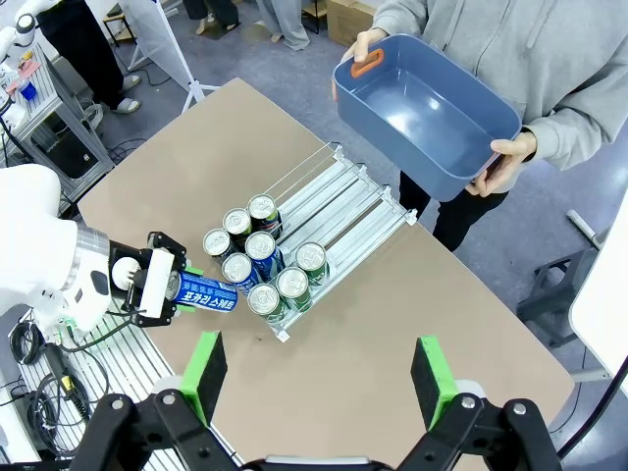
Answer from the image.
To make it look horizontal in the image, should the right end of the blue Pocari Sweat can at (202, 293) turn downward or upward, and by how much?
Turn it 15 degrees up

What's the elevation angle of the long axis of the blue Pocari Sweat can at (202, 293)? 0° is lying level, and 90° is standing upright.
62 degrees

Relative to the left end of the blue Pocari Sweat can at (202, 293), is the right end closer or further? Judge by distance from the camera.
Further

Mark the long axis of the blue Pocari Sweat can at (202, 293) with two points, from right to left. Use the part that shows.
(236, 301) and (167, 283)

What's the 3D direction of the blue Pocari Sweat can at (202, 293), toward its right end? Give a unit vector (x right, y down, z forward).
[0.52, 0.31, 0.80]

